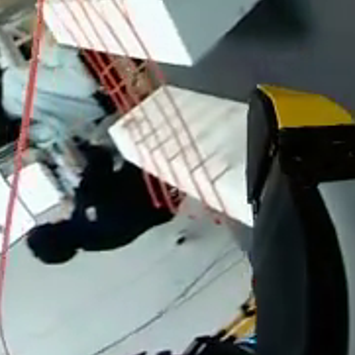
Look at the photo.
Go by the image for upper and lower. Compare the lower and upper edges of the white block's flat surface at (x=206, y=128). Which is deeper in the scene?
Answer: upper
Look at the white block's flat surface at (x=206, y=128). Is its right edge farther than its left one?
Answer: no
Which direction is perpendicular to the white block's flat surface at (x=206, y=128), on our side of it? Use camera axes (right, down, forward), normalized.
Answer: x=-0.37, y=-0.67, z=-0.64
